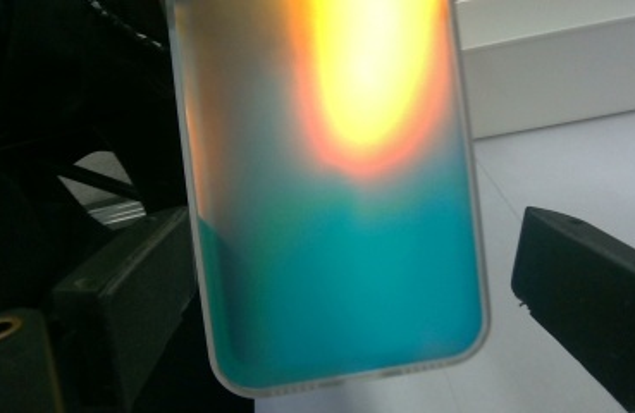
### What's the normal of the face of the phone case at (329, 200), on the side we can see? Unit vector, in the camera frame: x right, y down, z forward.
(0.04, 0.00, -1.00)

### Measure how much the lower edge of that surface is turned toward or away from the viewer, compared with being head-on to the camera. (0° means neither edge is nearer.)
1° toward the viewer.

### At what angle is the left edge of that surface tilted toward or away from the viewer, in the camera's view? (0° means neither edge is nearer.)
4° toward the viewer.

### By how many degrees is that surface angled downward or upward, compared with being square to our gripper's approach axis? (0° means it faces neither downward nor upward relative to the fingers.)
18° upward.

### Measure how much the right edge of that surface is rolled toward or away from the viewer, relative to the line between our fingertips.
2° away from the viewer.

